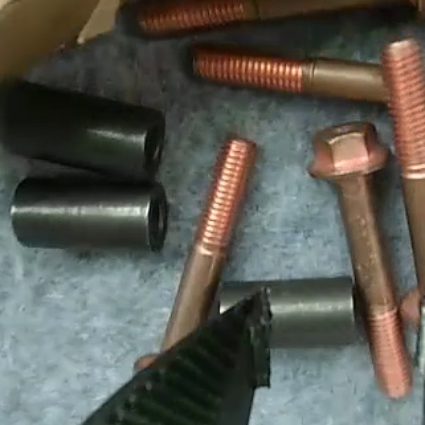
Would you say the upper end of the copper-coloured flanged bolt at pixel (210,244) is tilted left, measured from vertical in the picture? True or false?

False.

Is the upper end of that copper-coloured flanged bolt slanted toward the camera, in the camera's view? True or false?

True.

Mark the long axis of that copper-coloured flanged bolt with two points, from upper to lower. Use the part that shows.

(244,139) and (176,353)

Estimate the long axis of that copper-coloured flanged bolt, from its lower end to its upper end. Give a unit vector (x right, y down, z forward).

[0.29, -0.94, -0.18]

